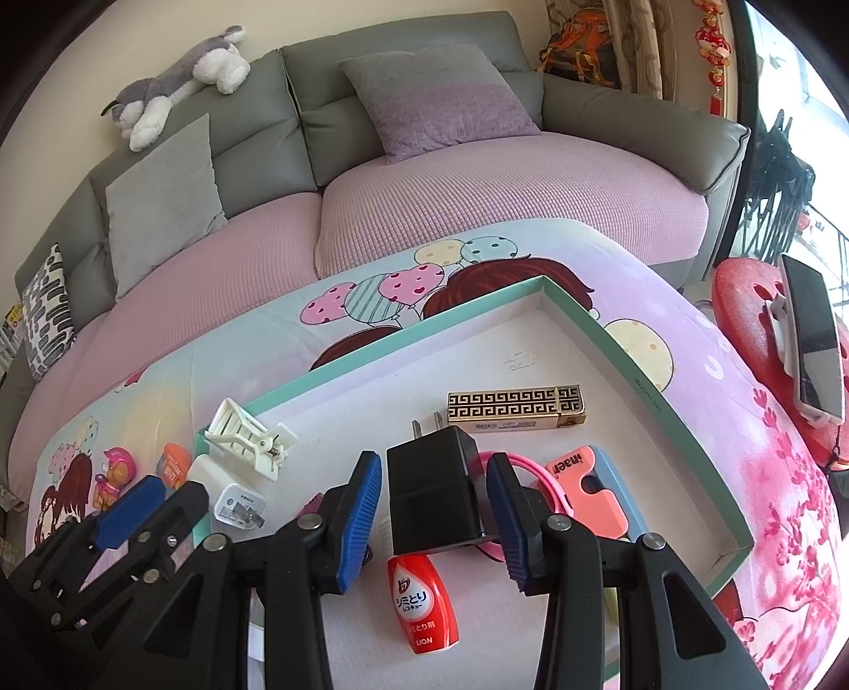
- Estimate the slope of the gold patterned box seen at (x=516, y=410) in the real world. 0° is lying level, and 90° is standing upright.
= 0°.
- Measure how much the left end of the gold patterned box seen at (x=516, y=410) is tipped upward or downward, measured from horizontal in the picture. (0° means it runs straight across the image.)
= 5° downward.
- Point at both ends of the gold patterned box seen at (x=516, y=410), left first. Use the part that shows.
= (x=446, y=414) and (x=586, y=403)
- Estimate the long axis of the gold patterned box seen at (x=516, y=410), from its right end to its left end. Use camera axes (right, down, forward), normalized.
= [-0.98, 0.10, 0.20]
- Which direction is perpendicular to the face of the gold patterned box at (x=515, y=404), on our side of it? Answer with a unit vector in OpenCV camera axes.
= [-0.23, -0.62, -0.75]
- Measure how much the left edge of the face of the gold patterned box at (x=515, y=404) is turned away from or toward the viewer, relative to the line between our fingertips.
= 13° away from the viewer.
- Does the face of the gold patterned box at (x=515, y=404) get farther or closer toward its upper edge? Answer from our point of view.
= Farther.
